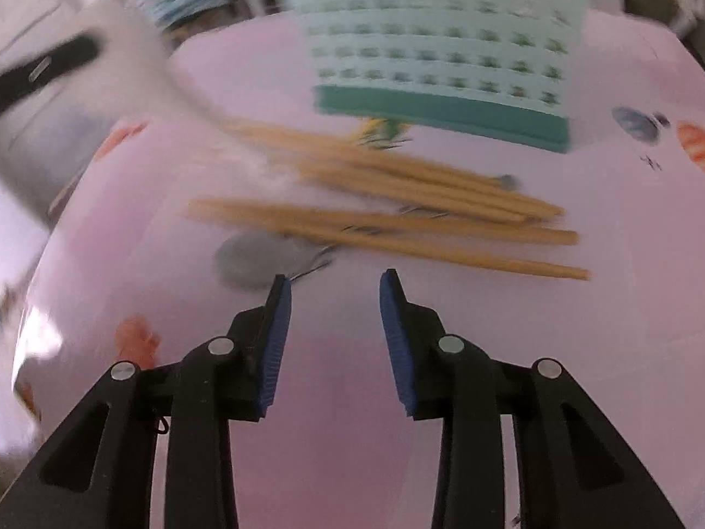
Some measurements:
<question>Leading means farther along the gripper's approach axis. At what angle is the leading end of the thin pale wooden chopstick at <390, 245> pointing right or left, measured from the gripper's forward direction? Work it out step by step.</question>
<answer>Ends: left <189, 206>; right <589, 275>
Axis, right to left (right, down, forward): x=-0.93, y=-0.20, z=0.32
Fingers: x=-0.06, y=-0.43, z=0.90
Result: left by 64 degrees</answer>
